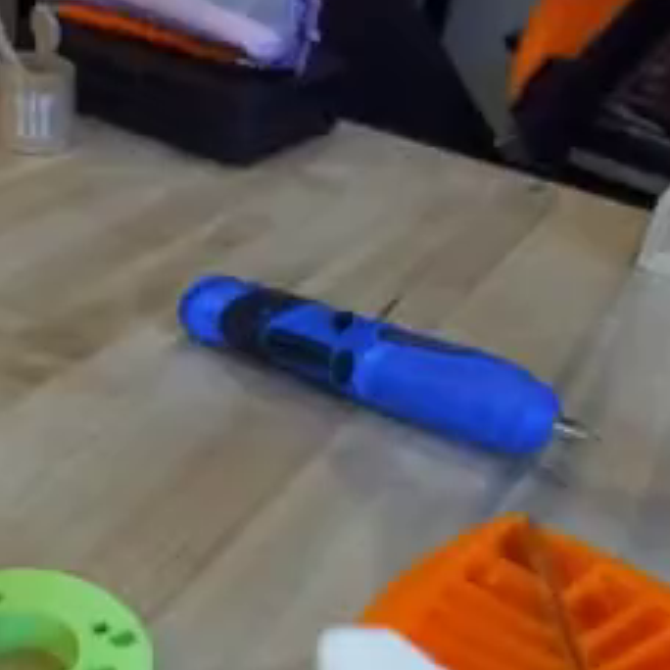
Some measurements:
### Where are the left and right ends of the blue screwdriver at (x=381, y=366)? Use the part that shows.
(x=183, y=295) and (x=584, y=437)

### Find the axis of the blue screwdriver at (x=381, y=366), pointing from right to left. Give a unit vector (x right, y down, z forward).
(-0.90, -0.32, 0.29)

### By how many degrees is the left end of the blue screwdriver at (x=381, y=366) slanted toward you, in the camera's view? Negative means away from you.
-15

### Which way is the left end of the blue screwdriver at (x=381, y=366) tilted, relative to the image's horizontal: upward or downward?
Up

